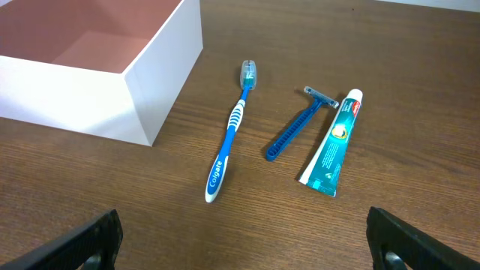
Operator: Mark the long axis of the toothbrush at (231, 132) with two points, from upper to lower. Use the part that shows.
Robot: (254, 61) and (207, 202)
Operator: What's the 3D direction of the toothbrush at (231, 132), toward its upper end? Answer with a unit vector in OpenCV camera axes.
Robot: (0.23, -0.76, 0.60)
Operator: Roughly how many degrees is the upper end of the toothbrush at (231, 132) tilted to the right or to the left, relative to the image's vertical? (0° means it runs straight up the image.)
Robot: 18 deg to the right
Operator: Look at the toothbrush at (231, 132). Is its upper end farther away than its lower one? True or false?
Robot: true
